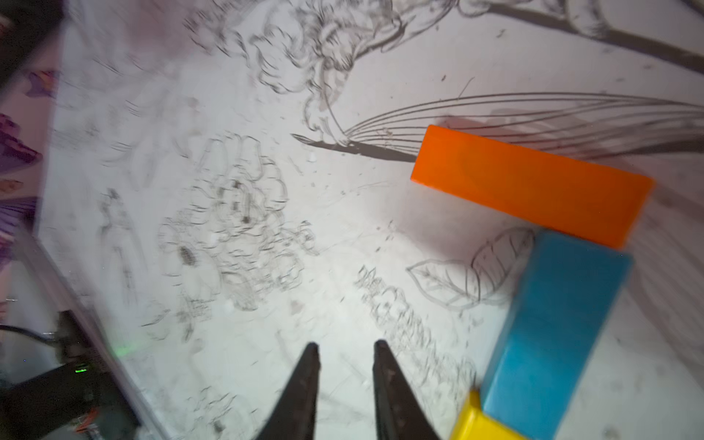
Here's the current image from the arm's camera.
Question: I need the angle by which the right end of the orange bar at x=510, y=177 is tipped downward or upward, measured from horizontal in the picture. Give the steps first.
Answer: Ends: right x=640, y=217; left x=420, y=149
Result: 17 degrees down

